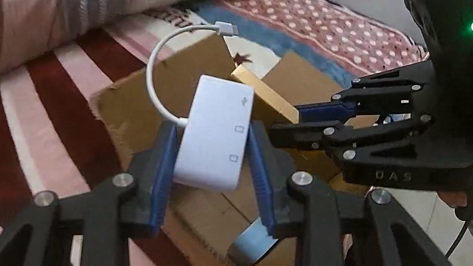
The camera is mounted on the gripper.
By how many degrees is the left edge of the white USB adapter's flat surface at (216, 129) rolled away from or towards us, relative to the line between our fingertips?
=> 3° towards.
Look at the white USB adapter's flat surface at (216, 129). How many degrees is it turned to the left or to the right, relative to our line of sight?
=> 5° right.
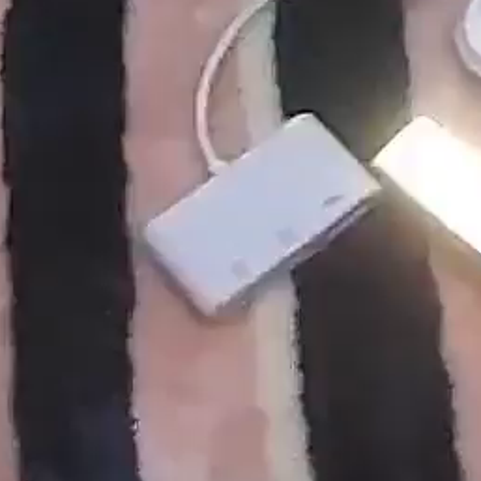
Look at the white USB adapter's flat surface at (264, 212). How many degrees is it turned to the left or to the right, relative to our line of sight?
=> 9° left.
